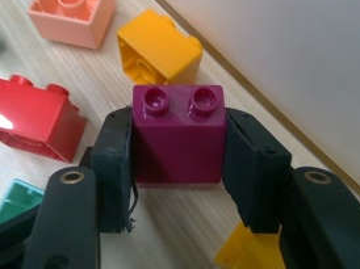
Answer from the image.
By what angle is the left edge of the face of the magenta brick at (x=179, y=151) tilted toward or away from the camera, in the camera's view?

4 degrees toward.

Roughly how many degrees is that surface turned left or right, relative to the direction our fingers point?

1 degree left.

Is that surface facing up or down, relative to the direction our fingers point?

Down.

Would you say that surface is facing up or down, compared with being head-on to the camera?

Down.

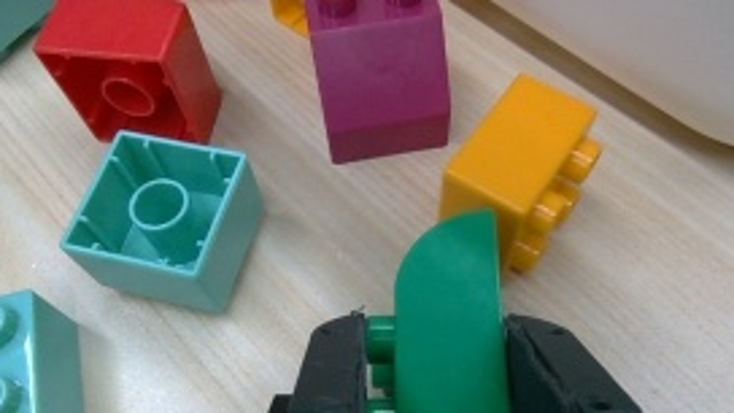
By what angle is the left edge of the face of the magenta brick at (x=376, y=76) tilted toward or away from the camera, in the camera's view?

4 degrees toward.

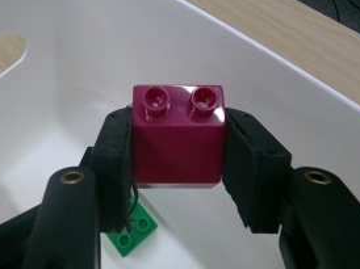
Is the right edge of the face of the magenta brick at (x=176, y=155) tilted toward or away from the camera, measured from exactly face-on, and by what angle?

2 degrees away.

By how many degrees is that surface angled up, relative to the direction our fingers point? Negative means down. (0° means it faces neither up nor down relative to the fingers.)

-2

